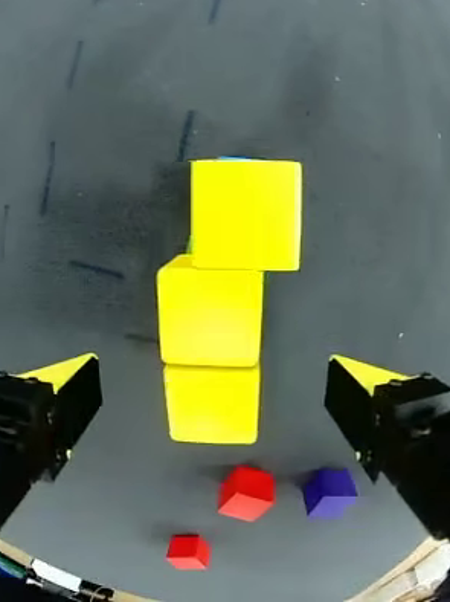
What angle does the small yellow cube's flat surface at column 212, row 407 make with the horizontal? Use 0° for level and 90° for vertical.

2°.

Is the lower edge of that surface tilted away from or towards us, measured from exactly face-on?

Away.

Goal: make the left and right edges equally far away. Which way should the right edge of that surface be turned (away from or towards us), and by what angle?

Turn it 6° away from us.

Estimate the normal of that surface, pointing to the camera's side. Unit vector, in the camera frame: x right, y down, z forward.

x=-0.05, y=0.25, z=-0.97

